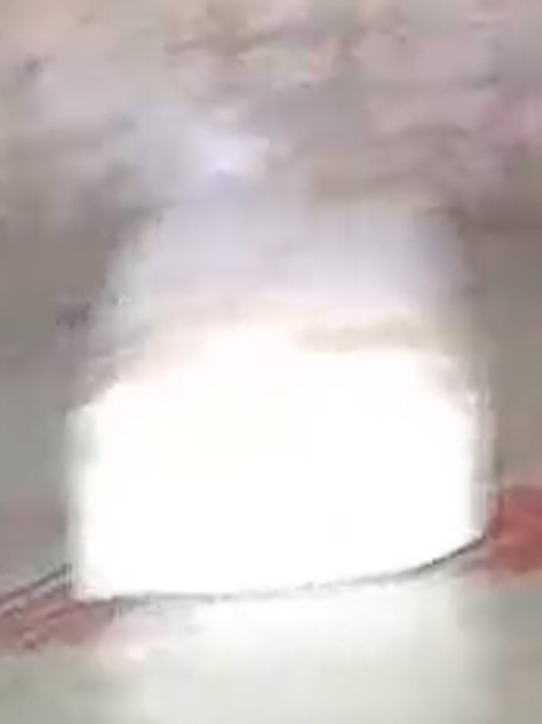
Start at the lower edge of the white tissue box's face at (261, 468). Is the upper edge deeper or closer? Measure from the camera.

closer

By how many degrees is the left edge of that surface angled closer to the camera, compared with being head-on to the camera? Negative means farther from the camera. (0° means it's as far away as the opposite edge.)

0

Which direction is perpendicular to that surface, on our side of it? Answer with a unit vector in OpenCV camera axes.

(0.00, 0.35, -0.94)

